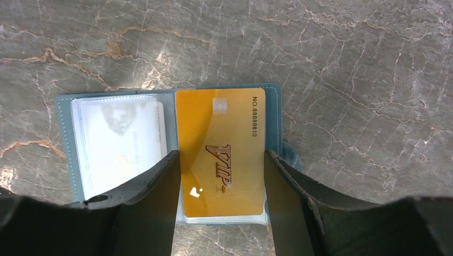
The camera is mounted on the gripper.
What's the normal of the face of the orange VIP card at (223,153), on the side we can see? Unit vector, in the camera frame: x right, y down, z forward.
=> (0.04, 0.20, -0.98)
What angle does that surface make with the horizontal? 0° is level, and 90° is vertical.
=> 3°.
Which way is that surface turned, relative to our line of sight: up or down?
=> Down.
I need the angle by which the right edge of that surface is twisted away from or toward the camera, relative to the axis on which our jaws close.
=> Away from the camera by 3°.
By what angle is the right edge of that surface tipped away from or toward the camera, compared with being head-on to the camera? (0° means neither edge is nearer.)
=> Away from the camera by 2°.
